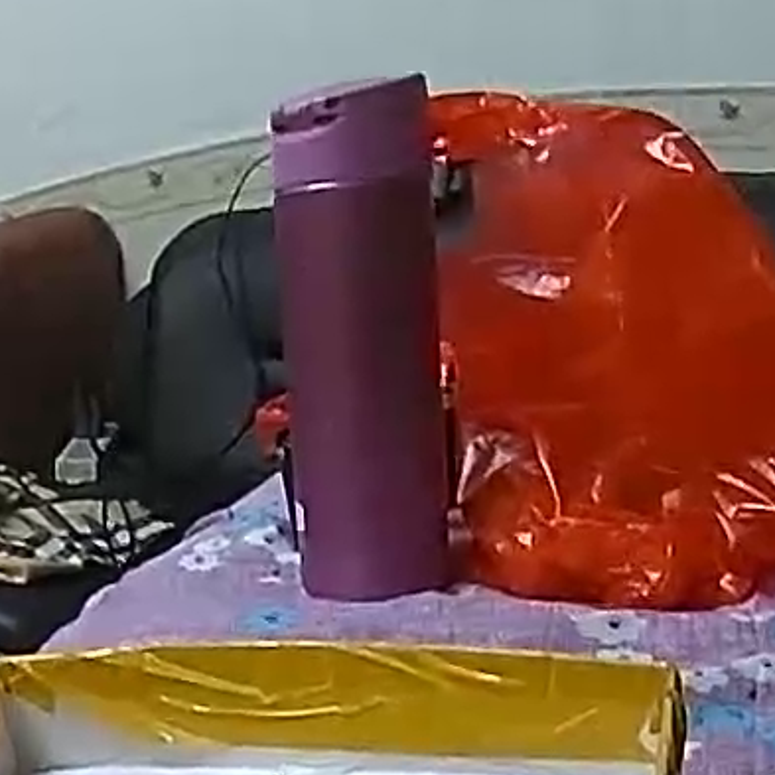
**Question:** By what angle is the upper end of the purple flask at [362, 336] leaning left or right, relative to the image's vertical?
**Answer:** left by 1°

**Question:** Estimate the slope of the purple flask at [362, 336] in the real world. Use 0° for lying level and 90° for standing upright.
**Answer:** 81°

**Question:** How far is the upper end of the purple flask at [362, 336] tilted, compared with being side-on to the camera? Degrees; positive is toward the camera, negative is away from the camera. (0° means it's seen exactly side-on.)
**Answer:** 2

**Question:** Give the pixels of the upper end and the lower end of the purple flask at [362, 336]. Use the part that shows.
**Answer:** [357, 77] and [370, 601]

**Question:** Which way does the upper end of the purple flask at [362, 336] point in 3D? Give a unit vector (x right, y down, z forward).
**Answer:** [-0.03, -1.00, -0.08]

